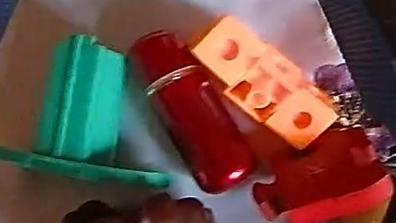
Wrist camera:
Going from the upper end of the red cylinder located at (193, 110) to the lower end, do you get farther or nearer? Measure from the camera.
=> Nearer.
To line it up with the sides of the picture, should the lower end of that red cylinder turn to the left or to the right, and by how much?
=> Turn it to the left by 30 degrees.
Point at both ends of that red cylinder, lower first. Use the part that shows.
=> (238, 185) and (150, 33)
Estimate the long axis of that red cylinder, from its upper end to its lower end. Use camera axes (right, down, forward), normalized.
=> [0.47, 0.87, -0.14]
